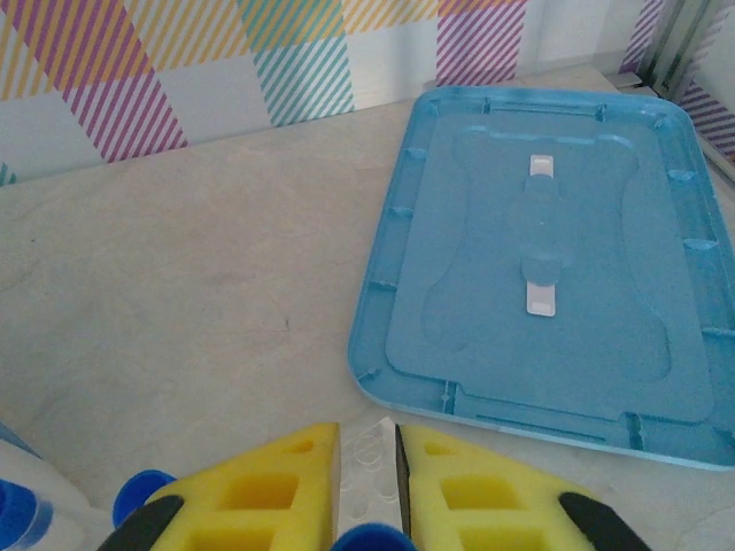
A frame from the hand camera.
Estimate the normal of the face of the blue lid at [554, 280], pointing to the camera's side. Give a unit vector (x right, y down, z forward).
(-0.08, -0.59, -0.81)
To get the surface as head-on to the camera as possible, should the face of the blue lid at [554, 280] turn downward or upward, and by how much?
turn it down by 36°
